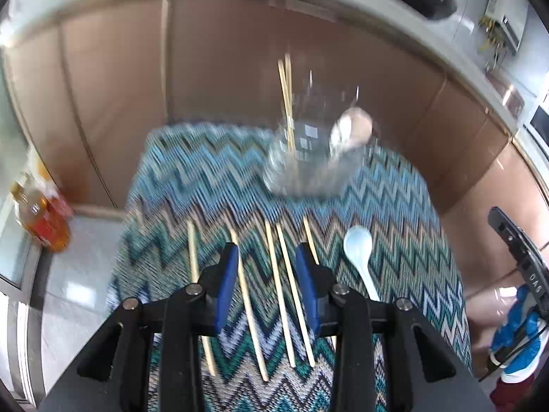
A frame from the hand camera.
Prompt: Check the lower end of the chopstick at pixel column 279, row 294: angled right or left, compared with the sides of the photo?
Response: Right.

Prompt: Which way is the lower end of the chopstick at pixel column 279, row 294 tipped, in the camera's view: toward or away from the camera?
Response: Toward.

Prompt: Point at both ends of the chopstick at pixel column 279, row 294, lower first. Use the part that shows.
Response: column 293, row 367 and column 266, row 219

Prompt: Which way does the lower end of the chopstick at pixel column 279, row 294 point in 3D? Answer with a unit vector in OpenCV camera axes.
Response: (0.17, 0.83, -0.53)

